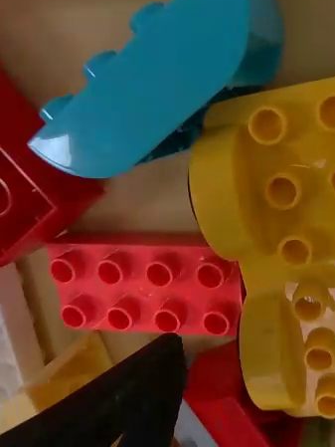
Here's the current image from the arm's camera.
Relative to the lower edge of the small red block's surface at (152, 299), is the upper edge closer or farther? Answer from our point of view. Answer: closer
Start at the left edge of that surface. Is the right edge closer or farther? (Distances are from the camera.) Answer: closer
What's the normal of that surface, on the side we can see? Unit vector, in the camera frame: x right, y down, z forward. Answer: [-0.47, 0.27, -0.84]
